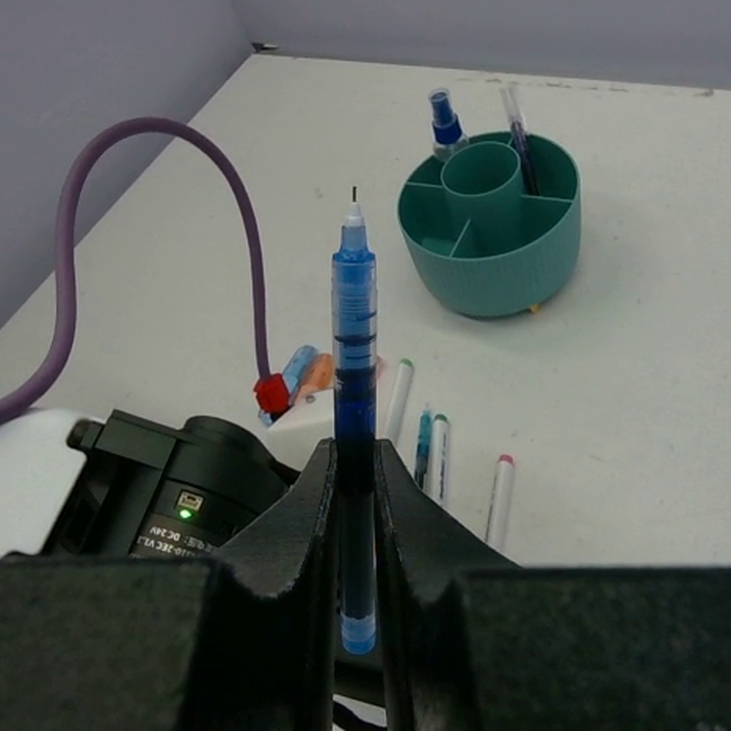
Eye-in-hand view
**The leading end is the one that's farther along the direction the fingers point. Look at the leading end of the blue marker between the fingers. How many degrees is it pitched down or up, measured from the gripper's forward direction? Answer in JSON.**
{"direction": "up", "degrees": 58}

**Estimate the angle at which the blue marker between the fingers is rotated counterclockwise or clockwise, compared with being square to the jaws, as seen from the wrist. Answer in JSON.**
{"direction": "none", "degrees": 0}

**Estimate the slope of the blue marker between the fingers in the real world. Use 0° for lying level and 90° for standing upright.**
49°

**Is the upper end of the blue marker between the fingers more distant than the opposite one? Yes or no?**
No

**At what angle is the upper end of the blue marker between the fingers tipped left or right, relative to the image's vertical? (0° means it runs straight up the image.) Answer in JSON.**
{"direction": "none", "degrees": 0}

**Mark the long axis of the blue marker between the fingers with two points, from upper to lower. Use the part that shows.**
(354, 190) and (357, 653)

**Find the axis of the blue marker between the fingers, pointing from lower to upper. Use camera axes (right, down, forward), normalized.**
(0.00, -0.95, -0.32)

